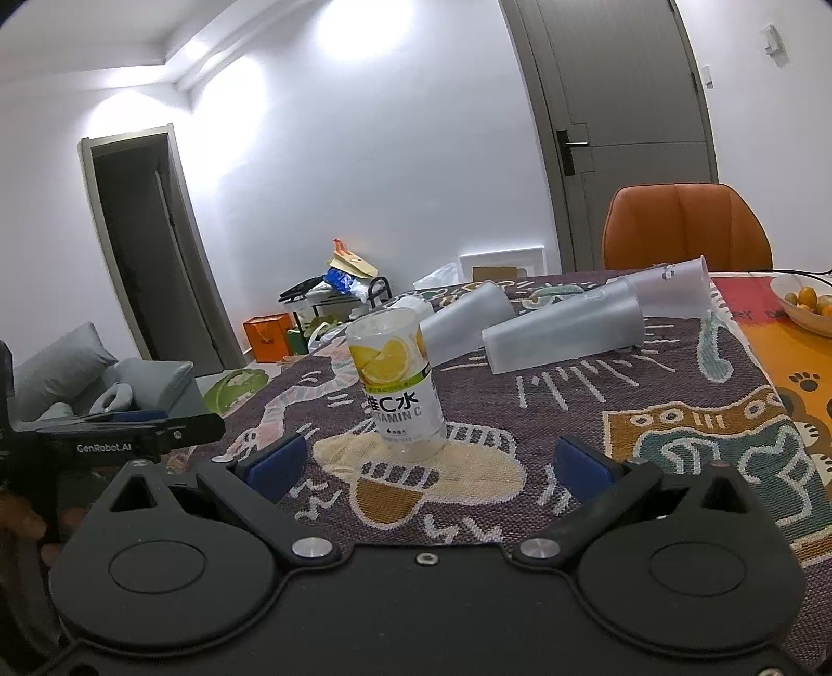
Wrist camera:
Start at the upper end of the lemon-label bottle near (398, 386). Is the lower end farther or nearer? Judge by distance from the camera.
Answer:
Farther
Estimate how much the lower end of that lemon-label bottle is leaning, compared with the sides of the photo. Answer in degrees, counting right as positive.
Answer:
19
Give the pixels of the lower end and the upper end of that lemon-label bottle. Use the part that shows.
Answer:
(423, 459) and (374, 312)
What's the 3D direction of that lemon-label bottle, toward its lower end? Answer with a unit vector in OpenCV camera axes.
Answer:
x=0.27, y=0.91, z=0.33
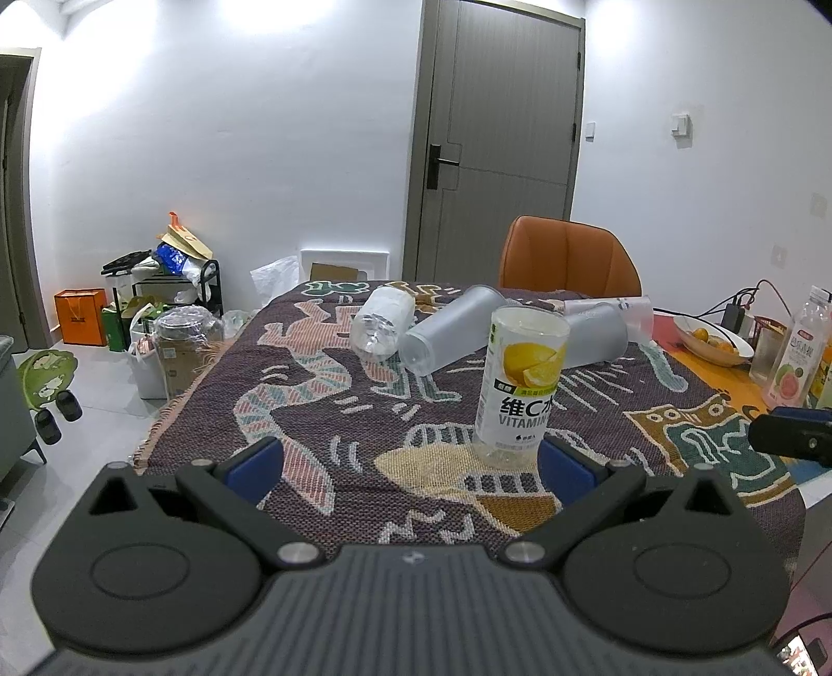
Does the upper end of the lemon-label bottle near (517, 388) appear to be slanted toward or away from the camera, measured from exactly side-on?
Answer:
Toward
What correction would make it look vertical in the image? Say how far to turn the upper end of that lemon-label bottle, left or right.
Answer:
Turn it 12 degrees left
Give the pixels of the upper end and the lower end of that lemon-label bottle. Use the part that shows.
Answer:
(533, 308) and (498, 467)
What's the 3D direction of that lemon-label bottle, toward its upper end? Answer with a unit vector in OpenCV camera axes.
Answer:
x=0.08, y=-0.93, z=-0.36
